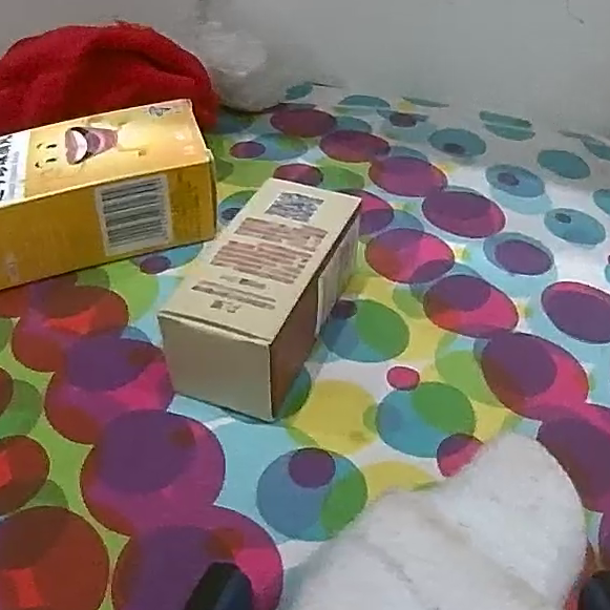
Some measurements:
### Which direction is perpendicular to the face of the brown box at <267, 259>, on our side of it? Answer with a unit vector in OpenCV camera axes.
(0.01, -0.73, -0.68)

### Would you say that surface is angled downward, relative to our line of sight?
No

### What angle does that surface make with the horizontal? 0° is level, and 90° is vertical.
1 deg

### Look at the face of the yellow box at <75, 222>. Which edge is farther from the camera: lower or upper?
The lower edge

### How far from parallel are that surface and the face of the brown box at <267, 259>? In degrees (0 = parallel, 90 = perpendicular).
87 deg

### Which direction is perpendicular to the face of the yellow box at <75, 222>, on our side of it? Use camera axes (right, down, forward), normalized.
(0.31, 0.61, -0.73)

